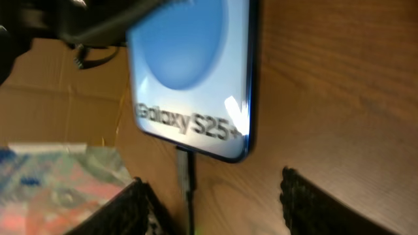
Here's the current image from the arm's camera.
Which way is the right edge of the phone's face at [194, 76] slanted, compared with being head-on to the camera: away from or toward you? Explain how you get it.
Normal (right, down, forward): x=-0.60, y=0.21, z=-0.77
Result: toward me

